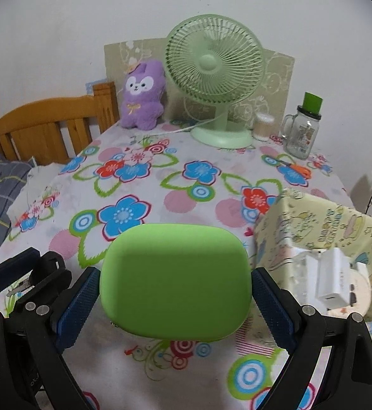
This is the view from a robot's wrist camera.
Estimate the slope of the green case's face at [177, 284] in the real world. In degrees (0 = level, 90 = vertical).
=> 11 degrees.
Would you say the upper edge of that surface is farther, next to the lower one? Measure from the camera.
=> Yes.
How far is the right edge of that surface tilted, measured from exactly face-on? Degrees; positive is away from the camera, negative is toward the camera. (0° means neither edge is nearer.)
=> 2
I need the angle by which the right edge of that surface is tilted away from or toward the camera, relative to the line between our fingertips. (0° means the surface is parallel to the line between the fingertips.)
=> Away by 1 degree.
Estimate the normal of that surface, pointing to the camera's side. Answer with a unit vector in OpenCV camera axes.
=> (0.07, -0.57, -0.82)
